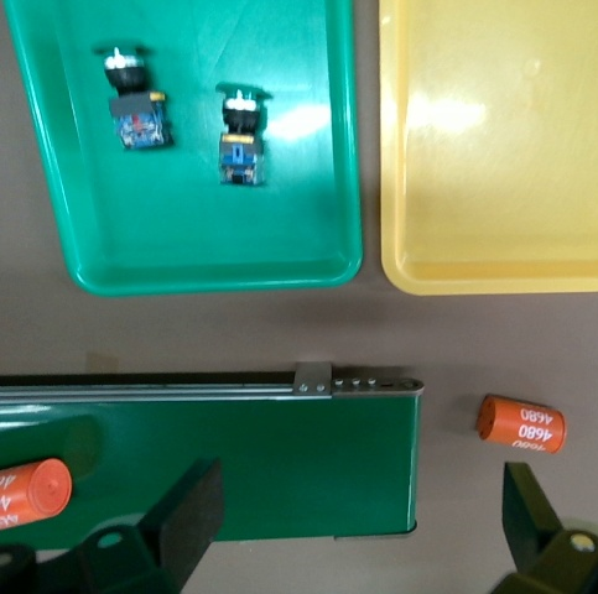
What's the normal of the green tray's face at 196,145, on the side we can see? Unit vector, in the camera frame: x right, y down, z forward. [-0.11, 0.29, -0.95]
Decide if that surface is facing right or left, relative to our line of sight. Left
